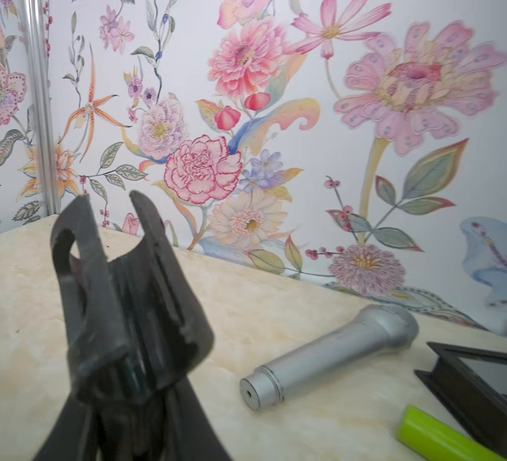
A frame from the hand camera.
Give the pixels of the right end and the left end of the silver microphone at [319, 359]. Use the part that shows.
[411, 312] and [243, 398]
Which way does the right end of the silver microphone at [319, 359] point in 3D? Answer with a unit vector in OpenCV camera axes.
x=0.70, y=-0.19, z=0.69
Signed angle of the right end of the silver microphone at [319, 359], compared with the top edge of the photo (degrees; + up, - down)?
27
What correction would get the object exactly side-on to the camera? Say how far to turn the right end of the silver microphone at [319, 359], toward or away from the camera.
Turn it toward the camera by 47°
